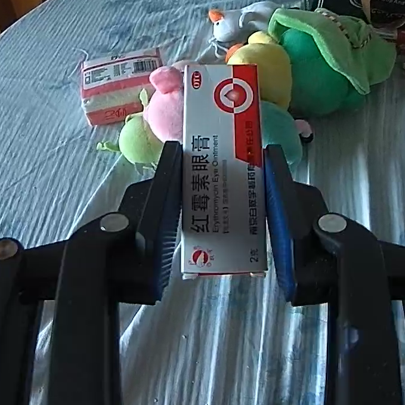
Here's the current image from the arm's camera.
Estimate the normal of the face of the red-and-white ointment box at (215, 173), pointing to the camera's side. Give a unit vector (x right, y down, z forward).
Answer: x=-0.03, y=-0.09, z=-1.00
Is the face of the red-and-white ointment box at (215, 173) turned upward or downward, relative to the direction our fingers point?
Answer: upward
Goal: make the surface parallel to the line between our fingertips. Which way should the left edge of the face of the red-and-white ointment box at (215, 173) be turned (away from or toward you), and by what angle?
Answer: 0 degrees
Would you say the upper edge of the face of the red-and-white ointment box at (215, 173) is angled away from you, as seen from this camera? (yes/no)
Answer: yes
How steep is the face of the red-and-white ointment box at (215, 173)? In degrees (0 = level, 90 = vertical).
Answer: 19 degrees
